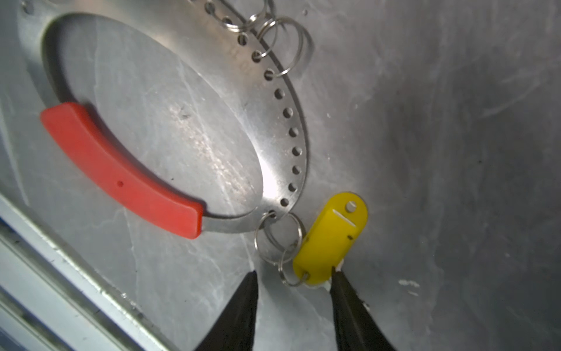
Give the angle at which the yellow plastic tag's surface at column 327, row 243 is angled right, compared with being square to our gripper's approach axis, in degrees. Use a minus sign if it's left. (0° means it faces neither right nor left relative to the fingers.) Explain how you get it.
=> Normal (right, down, forward): [-0.11, 0.18, -0.98]
Fingers: [0.05, -0.48, 0.88]
Result: -3
